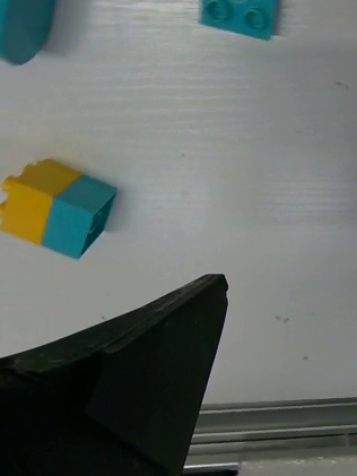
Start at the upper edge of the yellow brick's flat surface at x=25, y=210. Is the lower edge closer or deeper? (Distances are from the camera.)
Deeper
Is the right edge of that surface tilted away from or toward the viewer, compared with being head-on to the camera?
Toward
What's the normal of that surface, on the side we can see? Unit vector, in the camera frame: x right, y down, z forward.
(-0.29, 0.47, -0.83)
